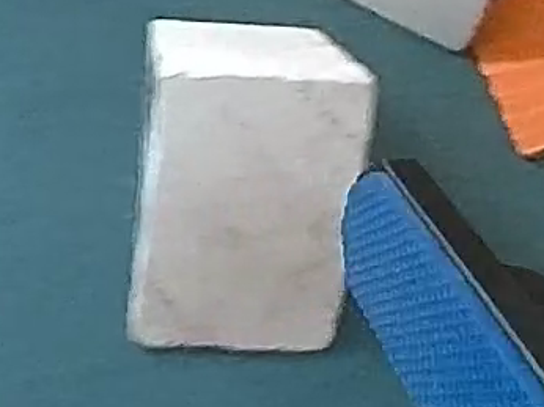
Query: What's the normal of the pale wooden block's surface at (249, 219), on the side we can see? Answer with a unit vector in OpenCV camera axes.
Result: [0.13, 0.32, -0.94]
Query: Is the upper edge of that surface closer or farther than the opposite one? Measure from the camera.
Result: Closer.
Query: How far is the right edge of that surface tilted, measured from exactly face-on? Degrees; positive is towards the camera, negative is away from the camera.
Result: -6
